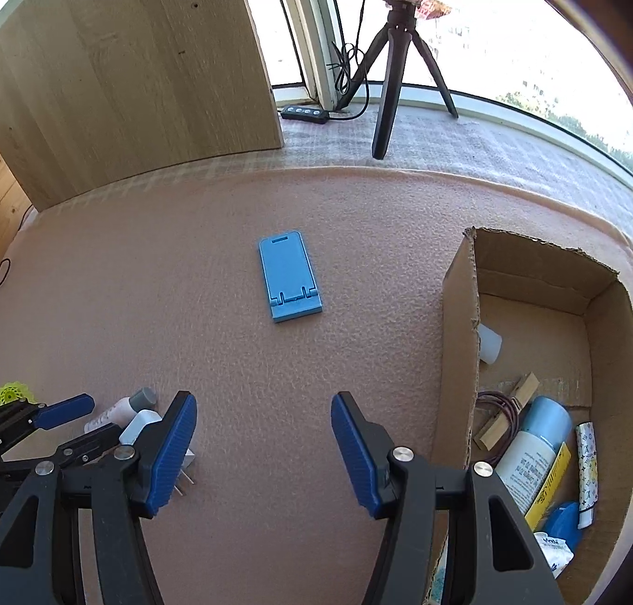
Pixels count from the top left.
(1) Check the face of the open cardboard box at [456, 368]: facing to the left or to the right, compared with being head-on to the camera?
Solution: left
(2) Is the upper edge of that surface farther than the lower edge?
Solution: yes
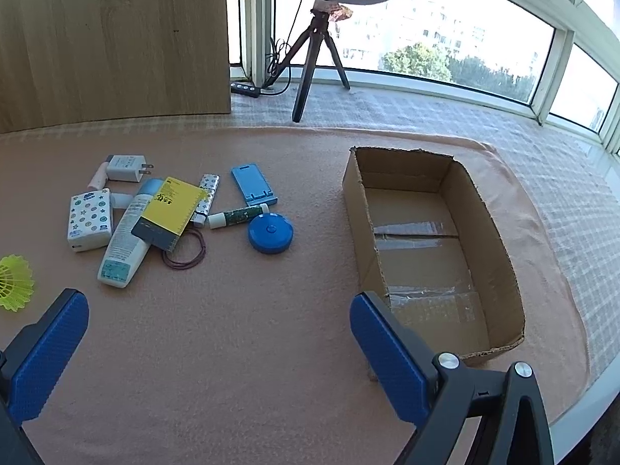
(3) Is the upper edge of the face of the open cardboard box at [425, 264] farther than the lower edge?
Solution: yes
